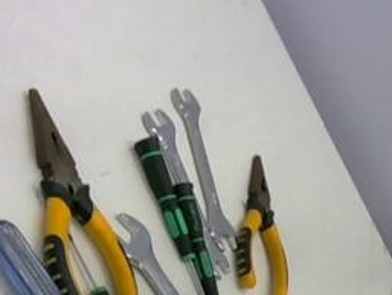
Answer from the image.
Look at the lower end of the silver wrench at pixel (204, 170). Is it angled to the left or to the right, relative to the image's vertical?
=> right
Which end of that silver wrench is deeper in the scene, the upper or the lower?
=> upper
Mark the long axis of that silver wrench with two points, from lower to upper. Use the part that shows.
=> (224, 247) and (182, 87)
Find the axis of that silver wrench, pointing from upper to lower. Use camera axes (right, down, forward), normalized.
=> x=0.20, y=0.86, z=-0.46
